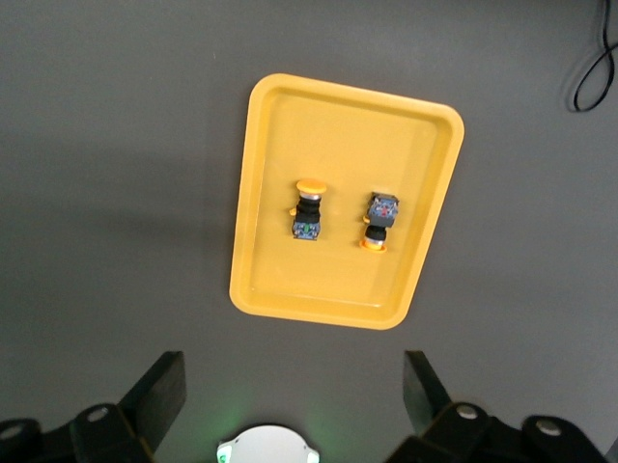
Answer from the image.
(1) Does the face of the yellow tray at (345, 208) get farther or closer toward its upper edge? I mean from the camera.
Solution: Closer.
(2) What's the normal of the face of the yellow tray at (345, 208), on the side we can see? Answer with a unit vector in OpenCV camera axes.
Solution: (0.04, 0.39, -0.92)
